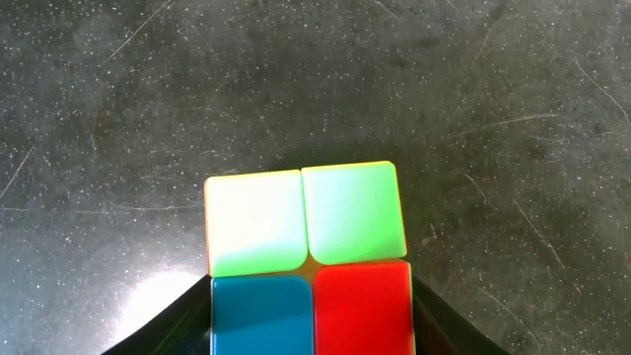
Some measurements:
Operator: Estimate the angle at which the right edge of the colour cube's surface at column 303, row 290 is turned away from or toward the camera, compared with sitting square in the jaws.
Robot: away by 4 degrees
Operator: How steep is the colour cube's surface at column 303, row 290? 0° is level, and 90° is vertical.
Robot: 2 degrees
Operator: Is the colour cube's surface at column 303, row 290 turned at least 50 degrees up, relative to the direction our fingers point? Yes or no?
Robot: no
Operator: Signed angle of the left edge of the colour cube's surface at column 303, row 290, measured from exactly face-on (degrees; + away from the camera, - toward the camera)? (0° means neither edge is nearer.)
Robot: -2
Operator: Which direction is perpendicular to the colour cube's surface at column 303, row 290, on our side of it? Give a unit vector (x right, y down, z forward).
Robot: [0.07, -0.17, -0.98]
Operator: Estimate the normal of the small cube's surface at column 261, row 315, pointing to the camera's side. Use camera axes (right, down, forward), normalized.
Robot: [0.05, -0.12, -0.99]
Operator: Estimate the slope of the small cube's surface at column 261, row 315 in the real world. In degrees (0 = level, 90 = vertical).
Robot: 2 degrees
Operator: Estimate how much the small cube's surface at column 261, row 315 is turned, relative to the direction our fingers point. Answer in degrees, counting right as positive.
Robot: 4
